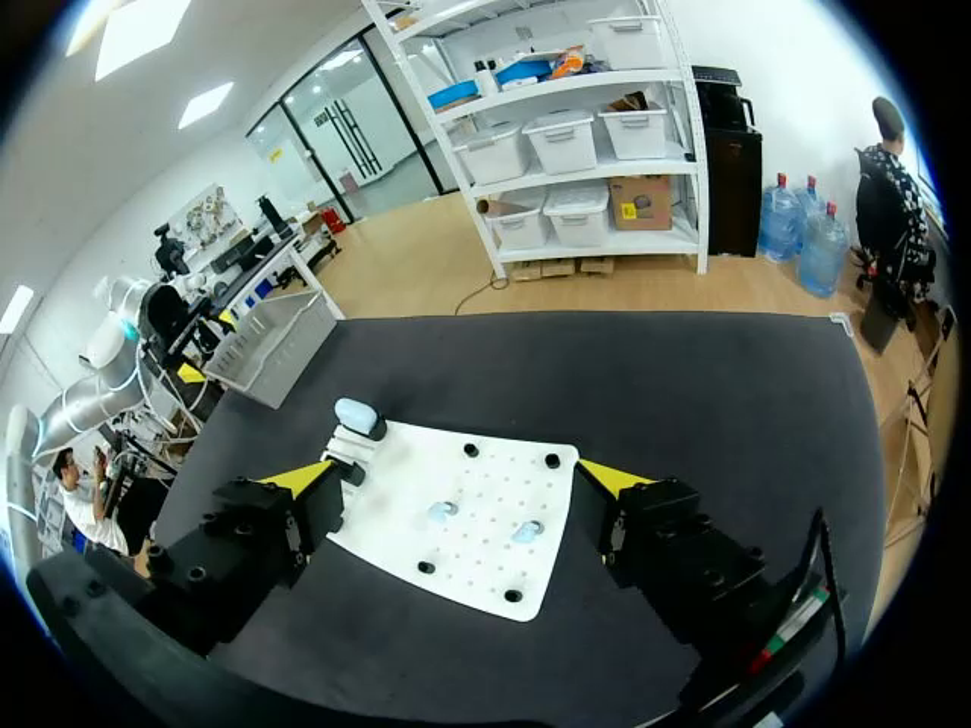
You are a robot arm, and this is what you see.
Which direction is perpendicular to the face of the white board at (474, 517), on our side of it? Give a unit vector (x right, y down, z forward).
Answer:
(-0.32, -0.63, -0.71)
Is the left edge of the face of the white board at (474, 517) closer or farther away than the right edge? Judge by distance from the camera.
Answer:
farther away
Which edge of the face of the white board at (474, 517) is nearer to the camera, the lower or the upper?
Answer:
lower
